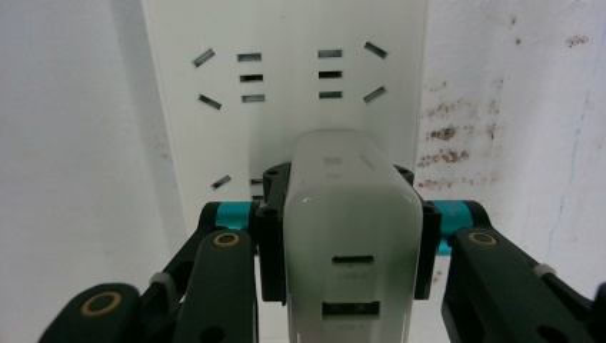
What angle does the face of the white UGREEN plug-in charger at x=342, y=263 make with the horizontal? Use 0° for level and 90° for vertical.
1°.
